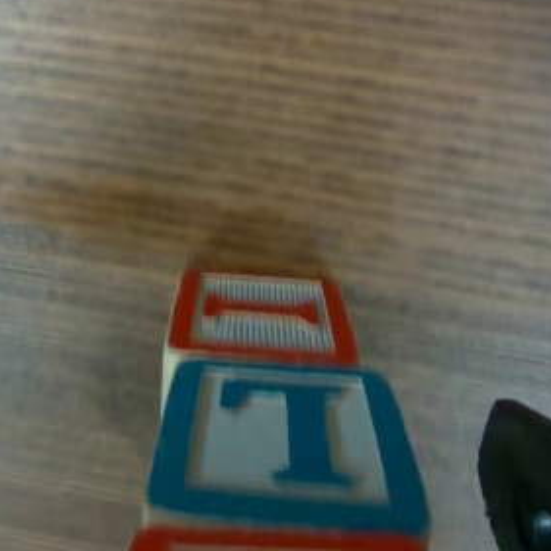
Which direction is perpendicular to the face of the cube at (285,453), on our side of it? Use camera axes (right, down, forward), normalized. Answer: (0.09, -0.89, -0.45)
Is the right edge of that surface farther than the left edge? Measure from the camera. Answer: Yes
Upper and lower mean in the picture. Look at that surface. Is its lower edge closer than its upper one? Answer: Yes
